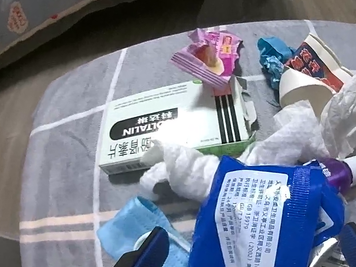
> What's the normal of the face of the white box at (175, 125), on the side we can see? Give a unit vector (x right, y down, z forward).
[-0.23, -0.50, -0.83]
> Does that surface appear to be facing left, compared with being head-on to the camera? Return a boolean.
true
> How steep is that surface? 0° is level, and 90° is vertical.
2 deg
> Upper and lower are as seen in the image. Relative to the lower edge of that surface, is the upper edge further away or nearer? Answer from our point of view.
further away
